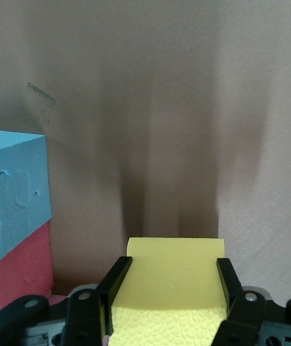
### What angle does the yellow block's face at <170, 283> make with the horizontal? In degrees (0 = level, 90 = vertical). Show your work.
Normal (right, down, forward): [-0.04, -0.92, -0.38]
Up: [-0.22, 0.29, -0.93]
Result: 84 degrees.

